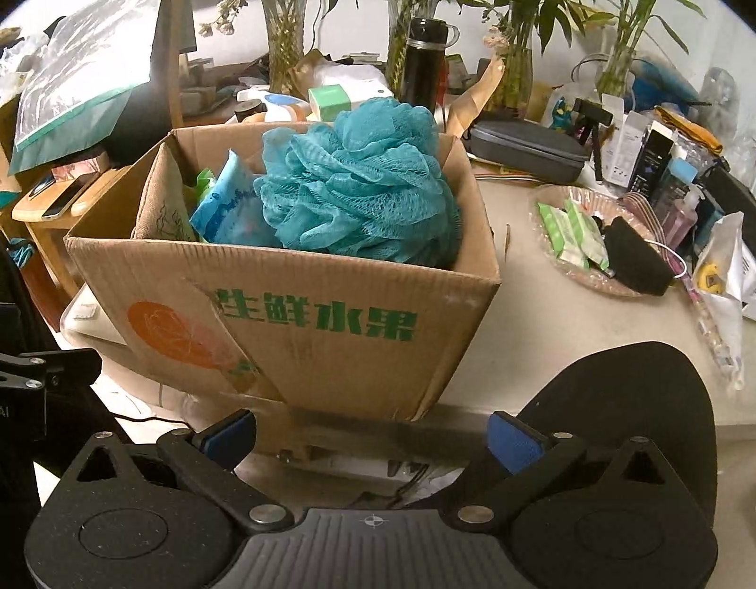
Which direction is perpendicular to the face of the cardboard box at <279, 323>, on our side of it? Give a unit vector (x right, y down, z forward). x=-0.10, y=0.72, z=-0.68
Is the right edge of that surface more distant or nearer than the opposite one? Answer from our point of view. Nearer.
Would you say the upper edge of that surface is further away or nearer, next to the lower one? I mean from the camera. Nearer.
